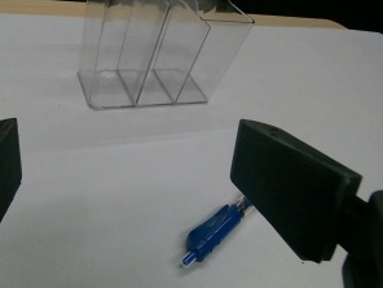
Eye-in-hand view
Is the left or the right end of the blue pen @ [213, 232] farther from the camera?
right
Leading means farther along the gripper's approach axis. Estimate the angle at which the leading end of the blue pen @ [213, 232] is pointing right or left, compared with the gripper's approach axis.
right by 52 deg
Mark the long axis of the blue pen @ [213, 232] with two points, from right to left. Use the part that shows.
[248, 200] and [179, 263]
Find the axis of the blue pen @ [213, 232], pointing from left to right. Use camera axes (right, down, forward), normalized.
[0.60, -0.36, 0.72]
